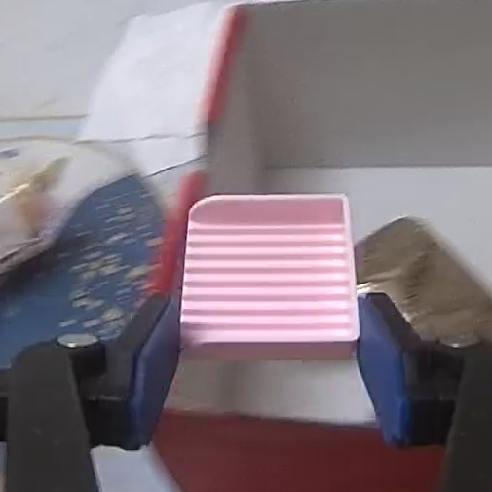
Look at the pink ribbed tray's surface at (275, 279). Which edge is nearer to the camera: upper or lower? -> the lower edge
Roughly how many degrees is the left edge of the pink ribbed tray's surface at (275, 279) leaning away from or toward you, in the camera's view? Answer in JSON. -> {"direction": "away", "degrees": 4}
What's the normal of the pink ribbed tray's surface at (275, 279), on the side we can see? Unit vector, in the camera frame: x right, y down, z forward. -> (-0.08, -0.59, -0.81)
